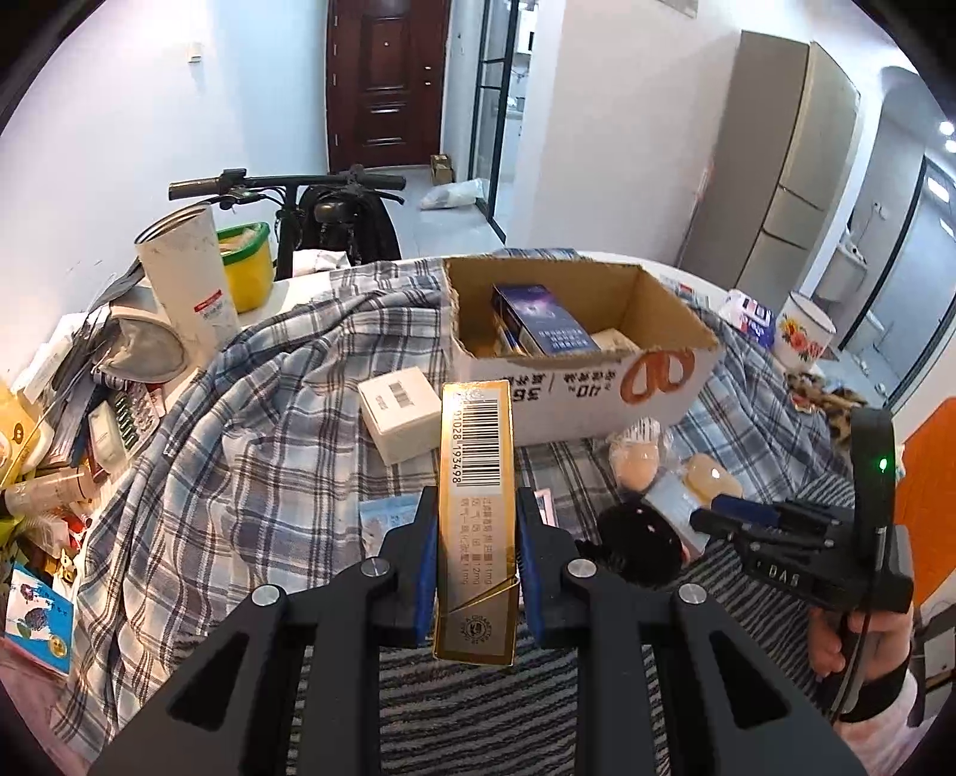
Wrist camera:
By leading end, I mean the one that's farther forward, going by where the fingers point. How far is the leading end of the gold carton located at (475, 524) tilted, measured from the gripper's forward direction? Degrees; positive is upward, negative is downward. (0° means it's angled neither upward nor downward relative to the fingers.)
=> 52
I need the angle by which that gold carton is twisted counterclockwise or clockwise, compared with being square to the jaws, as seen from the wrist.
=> CW by 1 degree
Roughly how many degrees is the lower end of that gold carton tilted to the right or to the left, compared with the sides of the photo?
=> left by 1 degree
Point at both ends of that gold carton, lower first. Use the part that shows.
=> (474, 666) and (476, 380)
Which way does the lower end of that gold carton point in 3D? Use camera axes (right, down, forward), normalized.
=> x=-0.01, y=0.90, z=-0.43
